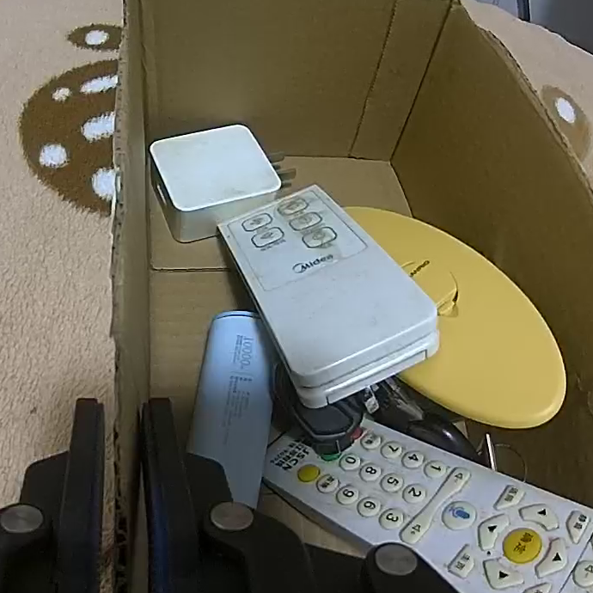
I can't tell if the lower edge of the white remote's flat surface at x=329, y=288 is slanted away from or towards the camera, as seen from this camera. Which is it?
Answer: towards the camera
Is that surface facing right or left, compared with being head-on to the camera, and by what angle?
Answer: 14° left
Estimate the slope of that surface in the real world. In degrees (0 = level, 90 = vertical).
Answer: 24°
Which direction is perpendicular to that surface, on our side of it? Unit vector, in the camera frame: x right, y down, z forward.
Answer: x=-0.22, y=-0.64, z=-0.74
